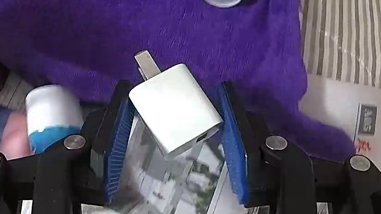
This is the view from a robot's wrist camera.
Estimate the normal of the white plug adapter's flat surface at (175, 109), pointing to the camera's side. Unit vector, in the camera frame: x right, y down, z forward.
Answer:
(-0.06, -0.18, -0.98)
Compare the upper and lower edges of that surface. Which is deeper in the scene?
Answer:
the upper edge
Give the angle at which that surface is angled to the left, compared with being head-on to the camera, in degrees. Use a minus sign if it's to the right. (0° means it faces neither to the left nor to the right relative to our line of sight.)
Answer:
7
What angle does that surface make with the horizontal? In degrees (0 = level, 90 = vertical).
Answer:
5 degrees
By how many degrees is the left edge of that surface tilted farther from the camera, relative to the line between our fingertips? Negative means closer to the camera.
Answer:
7
